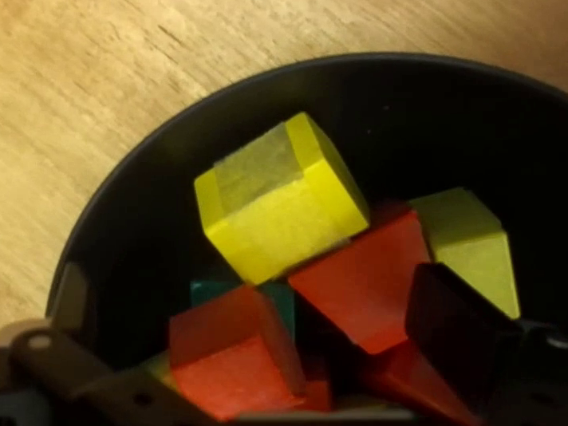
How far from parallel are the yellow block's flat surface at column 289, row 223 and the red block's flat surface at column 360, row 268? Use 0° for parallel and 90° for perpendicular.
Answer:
24 degrees.
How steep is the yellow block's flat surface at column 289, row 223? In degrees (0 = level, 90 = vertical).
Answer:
24 degrees.
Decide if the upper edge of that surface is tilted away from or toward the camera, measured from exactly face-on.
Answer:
Toward.
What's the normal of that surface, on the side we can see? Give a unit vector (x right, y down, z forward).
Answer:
x=0.07, y=0.54, z=-0.84
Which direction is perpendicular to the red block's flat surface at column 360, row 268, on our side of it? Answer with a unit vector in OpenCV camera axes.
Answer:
x=0.11, y=0.15, z=-0.98
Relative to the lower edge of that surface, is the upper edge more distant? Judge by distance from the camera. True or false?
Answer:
False.
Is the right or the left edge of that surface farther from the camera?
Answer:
Right.
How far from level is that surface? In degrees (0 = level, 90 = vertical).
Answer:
7 degrees.
